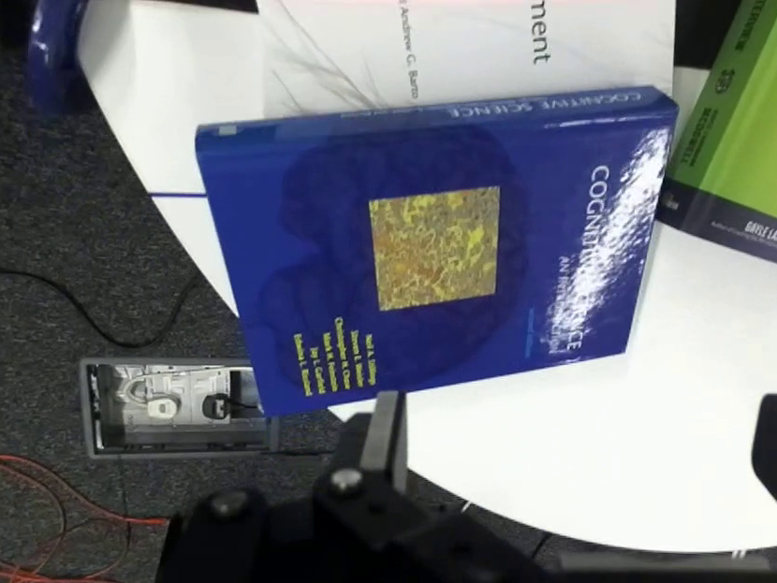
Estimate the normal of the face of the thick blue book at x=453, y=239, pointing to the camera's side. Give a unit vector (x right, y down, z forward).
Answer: (0.16, 0.55, -0.82)
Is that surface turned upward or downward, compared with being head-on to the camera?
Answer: down
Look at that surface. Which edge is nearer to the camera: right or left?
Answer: left
